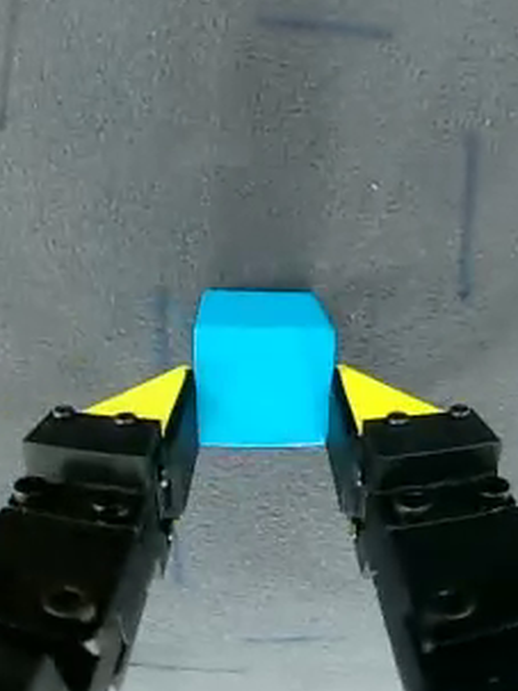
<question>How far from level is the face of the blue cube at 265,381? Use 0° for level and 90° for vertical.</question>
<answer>2 degrees</answer>
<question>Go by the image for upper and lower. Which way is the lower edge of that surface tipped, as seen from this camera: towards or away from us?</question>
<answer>away</answer>
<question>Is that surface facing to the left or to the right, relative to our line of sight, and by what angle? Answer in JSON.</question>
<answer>{"direction": "right", "degrees": 4}</answer>
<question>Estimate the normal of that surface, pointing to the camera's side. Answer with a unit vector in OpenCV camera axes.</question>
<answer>(0.04, 0.35, -0.93)</answer>
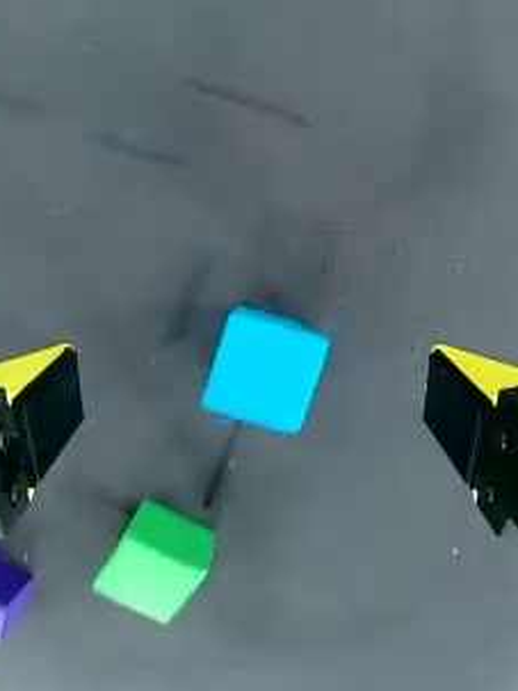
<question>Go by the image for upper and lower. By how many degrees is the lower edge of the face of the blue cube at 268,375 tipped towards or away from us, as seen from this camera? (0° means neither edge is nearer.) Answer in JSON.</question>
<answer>{"direction": "away", "degrees": 11}</answer>
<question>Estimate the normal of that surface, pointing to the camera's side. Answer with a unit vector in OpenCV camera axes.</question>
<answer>(0.03, 0.13, -0.99)</answer>
